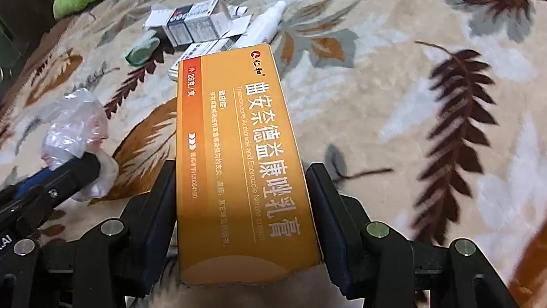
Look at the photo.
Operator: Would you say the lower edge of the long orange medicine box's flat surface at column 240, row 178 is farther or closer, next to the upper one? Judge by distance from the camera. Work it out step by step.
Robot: Normal (right, down, forward): [-0.01, -0.47, -0.88]
Result: Closer.
